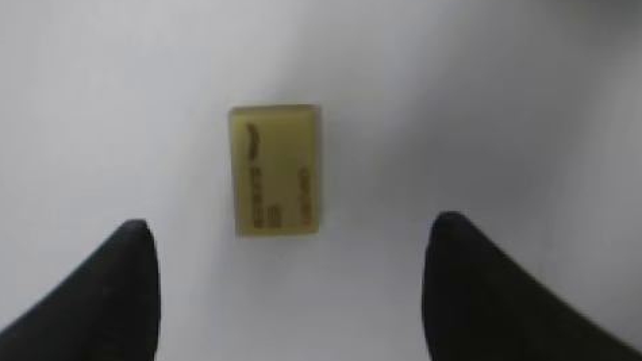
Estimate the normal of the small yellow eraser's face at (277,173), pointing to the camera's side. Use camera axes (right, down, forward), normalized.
[0.02, 0.32, -0.95]

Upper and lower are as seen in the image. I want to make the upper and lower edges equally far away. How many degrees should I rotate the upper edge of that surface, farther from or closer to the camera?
Turn it farther from the camera by 18 deg.

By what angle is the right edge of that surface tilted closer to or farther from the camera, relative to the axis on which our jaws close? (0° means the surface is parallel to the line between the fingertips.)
Closer to the camera by 2 deg.

